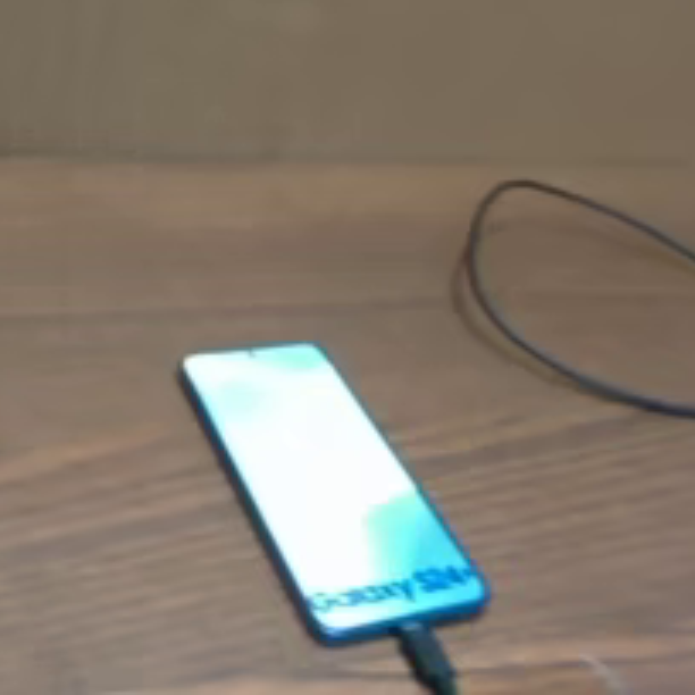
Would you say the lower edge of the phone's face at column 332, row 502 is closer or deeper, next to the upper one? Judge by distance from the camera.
closer
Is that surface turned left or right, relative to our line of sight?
right
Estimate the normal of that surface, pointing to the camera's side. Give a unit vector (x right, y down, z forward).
[0.22, -0.78, -0.59]
